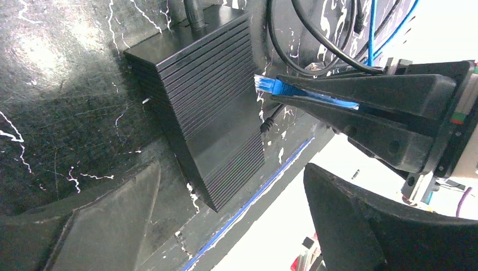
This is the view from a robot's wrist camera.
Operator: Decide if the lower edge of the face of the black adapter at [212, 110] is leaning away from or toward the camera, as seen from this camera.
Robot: Away.
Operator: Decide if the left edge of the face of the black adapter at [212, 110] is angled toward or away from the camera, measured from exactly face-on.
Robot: Toward.
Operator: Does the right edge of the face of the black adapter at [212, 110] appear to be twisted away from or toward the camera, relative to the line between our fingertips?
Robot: Away.
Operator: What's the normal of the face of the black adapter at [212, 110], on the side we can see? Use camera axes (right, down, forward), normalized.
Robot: (0.73, 0.40, -0.55)
